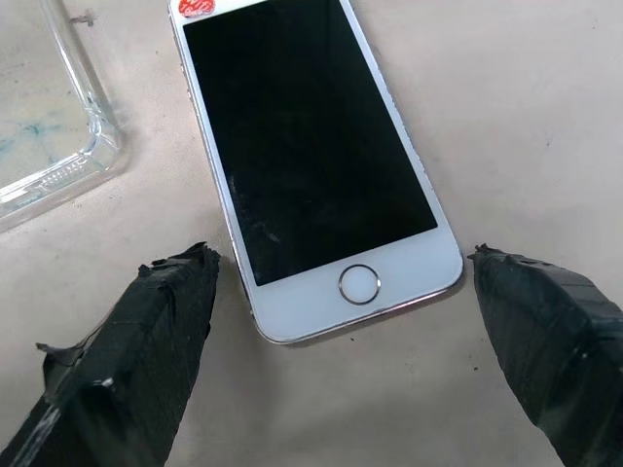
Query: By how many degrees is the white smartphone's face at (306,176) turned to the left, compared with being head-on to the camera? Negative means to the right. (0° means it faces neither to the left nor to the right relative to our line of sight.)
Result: 2
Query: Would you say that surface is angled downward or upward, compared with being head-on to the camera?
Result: Up
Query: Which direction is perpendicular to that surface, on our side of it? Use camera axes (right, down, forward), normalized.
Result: [-0.02, -0.30, -0.95]
